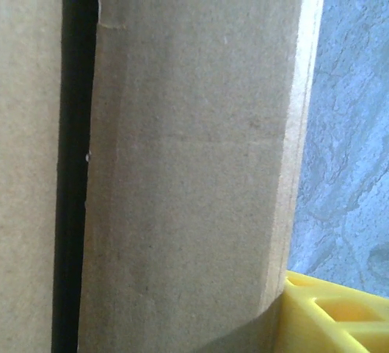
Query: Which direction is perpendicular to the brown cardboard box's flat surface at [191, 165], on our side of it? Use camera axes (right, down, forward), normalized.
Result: (-0.02, 0.07, -1.00)
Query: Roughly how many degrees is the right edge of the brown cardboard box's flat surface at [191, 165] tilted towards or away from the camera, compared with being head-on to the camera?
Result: Towards by 2°
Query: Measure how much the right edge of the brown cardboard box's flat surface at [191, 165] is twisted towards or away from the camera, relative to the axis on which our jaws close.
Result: Towards by 7°
